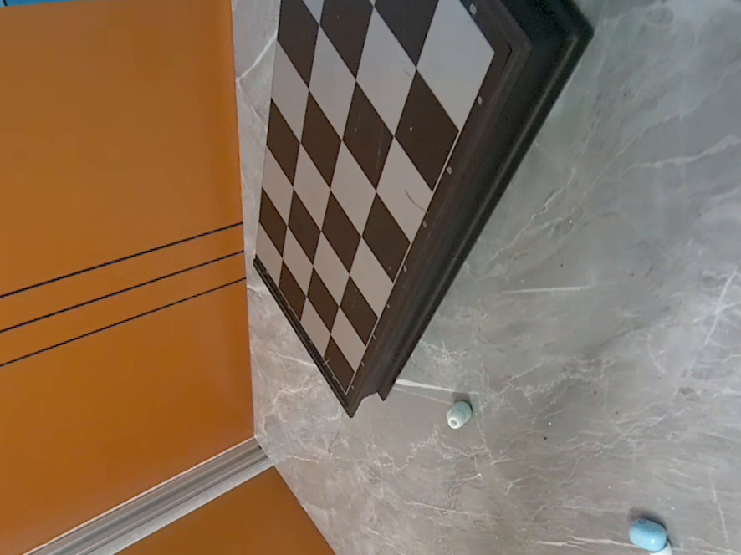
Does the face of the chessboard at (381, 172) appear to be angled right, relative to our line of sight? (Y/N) N
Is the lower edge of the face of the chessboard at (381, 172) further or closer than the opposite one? further
